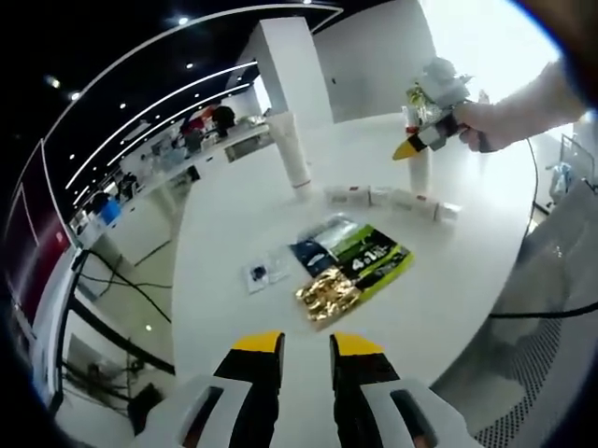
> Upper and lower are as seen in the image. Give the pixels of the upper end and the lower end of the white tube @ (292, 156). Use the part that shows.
(277, 114) and (306, 198)
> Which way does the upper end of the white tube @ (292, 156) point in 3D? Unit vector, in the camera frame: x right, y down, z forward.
x=-0.30, y=-0.79, z=-0.54
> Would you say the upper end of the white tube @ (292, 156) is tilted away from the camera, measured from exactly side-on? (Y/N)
N
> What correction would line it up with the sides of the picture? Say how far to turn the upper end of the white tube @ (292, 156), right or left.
Turn it right by 19 degrees
